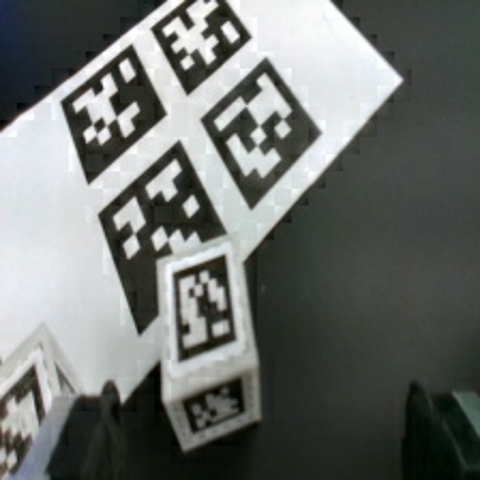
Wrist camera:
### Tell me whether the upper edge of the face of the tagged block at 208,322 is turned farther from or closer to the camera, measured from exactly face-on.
farther from the camera

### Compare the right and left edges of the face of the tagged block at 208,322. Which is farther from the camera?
the left edge

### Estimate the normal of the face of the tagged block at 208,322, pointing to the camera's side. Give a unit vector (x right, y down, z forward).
(-0.08, -0.59, -0.80)

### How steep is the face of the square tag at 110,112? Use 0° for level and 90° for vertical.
0 degrees

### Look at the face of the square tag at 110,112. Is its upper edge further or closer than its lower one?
further

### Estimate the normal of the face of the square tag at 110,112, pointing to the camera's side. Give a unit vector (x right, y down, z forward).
(-0.08, -0.58, -0.81)

